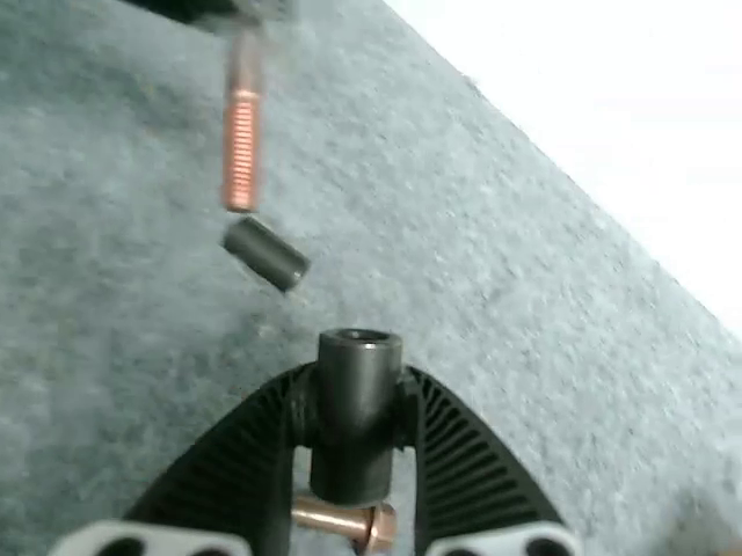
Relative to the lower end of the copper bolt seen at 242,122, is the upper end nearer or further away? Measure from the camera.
further away
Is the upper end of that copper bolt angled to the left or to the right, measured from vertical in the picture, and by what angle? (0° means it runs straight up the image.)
2 degrees right
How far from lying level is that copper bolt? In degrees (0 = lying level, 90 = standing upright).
31 degrees
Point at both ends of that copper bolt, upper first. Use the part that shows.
246,23 and 239,212
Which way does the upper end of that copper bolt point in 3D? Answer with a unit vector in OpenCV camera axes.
x=0.01, y=-1.00, z=0.10
